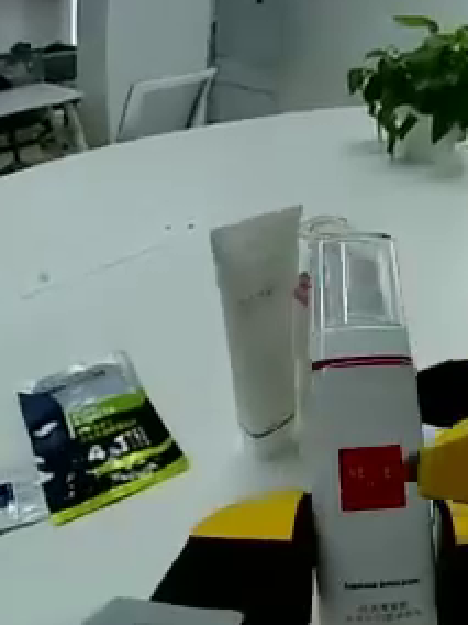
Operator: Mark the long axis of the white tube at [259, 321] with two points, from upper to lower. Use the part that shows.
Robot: [254, 205] and [267, 436]
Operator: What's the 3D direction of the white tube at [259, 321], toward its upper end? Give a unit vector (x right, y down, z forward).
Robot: (-0.07, -0.84, -0.53)
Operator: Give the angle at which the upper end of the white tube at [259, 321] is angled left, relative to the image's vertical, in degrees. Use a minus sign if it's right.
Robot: 3
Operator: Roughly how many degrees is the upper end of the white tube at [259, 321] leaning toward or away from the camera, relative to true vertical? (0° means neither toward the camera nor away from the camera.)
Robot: 3° away.
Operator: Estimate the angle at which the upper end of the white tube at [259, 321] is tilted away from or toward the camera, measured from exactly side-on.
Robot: 36° toward.
